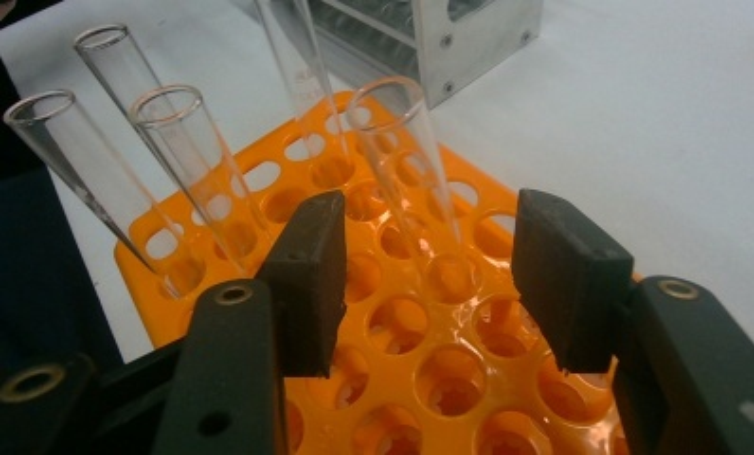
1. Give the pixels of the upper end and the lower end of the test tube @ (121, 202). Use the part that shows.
(27, 97) and (196, 286)
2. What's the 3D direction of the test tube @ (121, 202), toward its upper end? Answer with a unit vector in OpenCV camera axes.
x=-0.13, y=-0.63, z=-0.76
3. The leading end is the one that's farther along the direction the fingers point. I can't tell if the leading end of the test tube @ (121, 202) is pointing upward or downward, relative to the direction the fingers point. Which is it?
Down.
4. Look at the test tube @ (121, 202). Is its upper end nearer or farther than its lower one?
Nearer.
